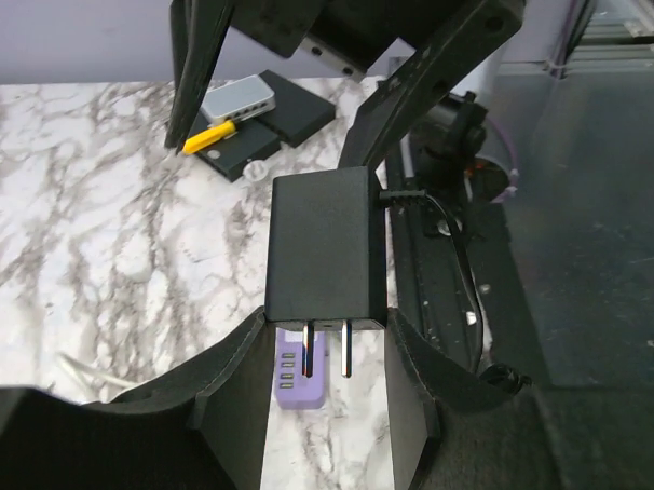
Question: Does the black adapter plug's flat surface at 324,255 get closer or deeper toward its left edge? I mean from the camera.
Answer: Deeper

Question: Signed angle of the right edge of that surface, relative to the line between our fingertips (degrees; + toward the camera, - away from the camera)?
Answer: 15

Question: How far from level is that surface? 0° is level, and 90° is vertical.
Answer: 24°

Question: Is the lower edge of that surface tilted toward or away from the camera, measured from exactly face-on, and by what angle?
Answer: Toward the camera by 17°

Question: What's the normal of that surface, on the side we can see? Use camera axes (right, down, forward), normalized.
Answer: x=-0.31, y=-0.29, z=-0.90

